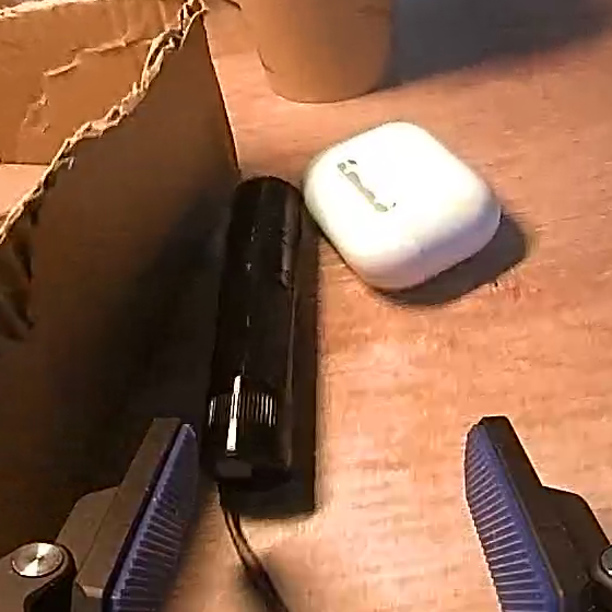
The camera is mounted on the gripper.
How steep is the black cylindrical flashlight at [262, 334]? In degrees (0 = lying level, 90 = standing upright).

1°

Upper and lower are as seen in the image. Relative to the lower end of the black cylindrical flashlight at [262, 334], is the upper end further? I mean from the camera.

Yes

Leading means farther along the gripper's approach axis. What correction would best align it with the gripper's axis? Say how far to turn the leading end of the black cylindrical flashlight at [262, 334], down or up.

Turn it down by 32°

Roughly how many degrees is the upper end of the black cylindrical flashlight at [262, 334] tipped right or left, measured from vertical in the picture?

Right by 5°

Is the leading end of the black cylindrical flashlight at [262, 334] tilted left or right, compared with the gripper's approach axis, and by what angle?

Right by 1°

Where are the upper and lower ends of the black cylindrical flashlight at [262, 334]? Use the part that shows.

[277, 178] and [249, 490]

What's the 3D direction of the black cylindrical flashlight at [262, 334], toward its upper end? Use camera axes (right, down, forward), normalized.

x=0.03, y=-0.78, z=0.63

